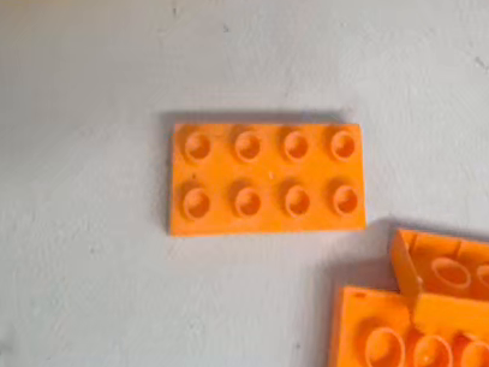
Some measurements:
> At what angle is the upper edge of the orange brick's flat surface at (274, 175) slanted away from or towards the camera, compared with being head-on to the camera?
7° away.
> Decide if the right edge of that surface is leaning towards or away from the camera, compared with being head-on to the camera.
Away.
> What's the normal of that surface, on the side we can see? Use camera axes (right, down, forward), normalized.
(0.17, -0.10, -0.98)
